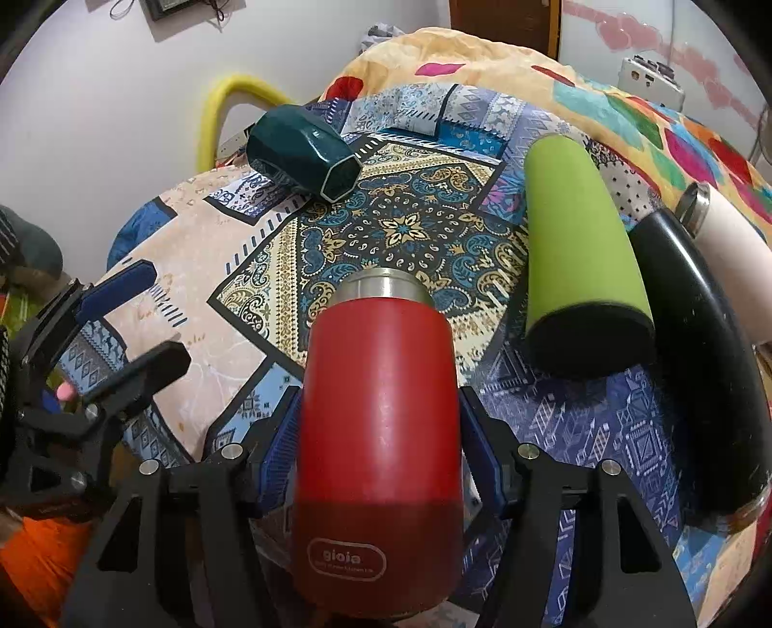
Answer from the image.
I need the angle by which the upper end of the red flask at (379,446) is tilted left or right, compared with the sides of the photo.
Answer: 0°.
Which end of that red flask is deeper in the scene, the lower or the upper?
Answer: Upper.
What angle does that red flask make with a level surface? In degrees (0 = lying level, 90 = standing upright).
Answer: 0°.
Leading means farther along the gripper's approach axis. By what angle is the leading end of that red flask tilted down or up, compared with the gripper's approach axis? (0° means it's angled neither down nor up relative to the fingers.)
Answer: 44° up.
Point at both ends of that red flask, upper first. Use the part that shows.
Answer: (379,268) and (379,617)
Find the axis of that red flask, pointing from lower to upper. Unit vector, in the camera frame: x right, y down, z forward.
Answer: [-0.01, -0.84, 0.53]
